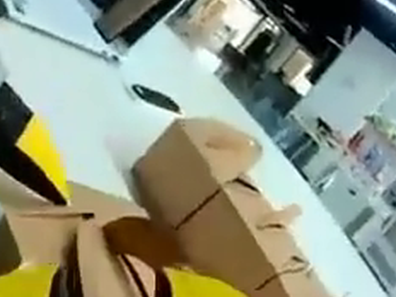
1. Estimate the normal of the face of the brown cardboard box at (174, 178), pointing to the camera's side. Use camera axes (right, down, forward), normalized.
x=-0.58, y=-0.18, z=-0.80
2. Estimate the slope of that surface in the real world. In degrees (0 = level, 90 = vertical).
90 deg
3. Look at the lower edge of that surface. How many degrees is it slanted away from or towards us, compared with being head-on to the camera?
towards us by 9 deg
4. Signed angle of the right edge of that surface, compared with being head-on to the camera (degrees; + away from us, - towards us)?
-39
